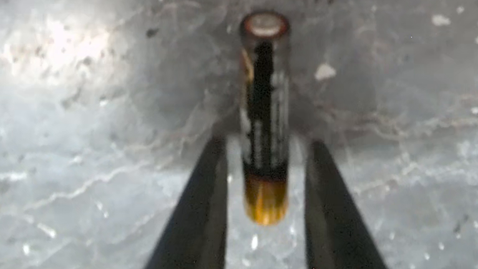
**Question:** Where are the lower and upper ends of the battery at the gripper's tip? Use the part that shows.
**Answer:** column 262, row 224 and column 265, row 11

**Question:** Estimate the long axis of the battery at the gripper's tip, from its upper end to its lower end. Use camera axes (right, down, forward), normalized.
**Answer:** [0.02, 0.76, 0.65]

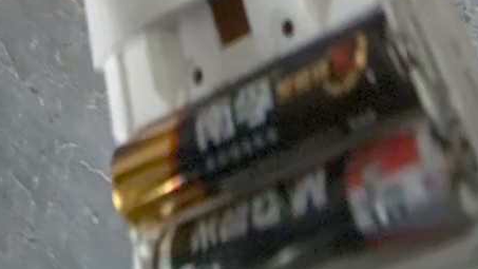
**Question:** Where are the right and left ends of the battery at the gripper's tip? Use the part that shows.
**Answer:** column 401, row 52 and column 111, row 194

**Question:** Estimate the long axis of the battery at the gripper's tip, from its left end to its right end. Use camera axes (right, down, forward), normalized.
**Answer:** [0.80, -0.33, -0.50]

